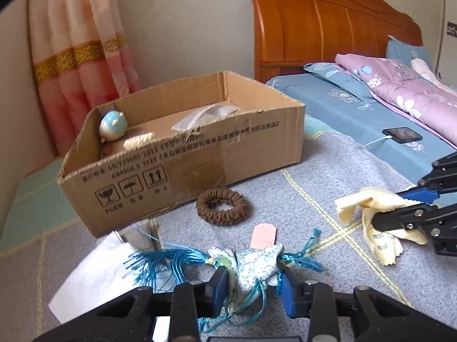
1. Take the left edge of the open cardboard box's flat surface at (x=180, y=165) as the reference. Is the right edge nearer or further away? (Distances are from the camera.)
Further away.
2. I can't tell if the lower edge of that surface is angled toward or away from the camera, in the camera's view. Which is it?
Away from the camera.
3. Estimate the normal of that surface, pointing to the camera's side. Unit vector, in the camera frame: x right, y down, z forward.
[0.39, 0.51, -0.77]
